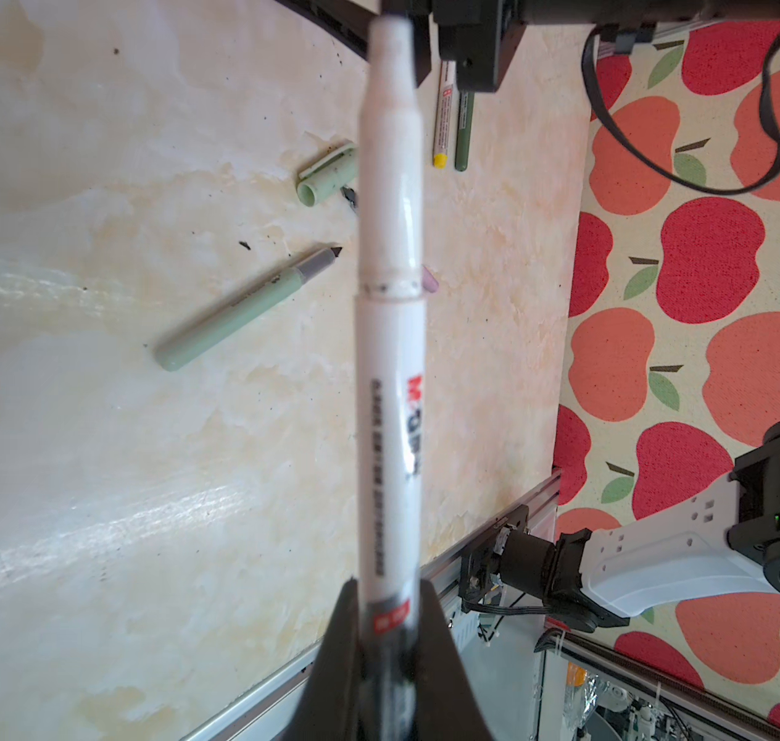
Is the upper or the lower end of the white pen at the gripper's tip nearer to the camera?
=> upper
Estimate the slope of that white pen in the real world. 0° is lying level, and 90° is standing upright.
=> 3°
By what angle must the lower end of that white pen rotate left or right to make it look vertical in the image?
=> 0°
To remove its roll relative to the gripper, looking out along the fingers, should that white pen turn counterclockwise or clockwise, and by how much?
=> 0°
